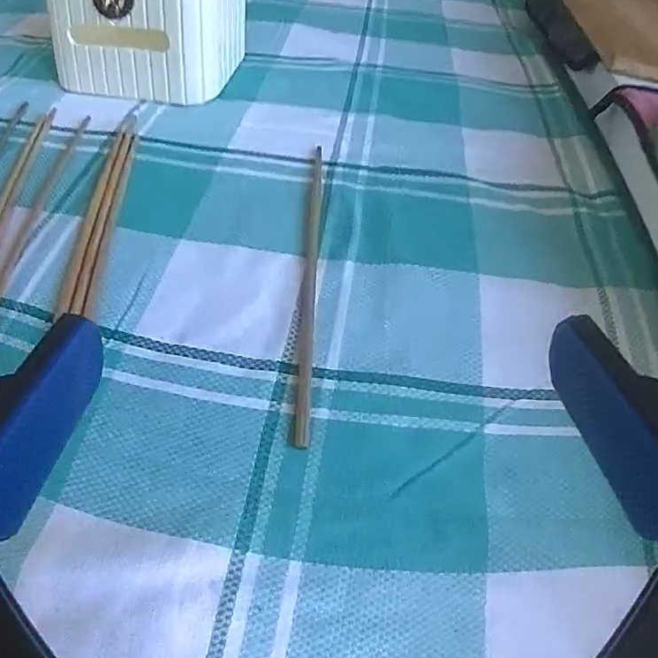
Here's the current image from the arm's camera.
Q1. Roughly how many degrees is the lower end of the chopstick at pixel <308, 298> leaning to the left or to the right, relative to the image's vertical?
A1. left by 3°

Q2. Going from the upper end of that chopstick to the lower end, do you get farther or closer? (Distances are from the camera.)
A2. closer

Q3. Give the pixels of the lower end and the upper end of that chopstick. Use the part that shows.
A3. <299, 449> and <317, 146>

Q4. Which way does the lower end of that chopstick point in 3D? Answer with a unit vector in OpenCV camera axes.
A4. (-0.02, 0.80, -0.60)

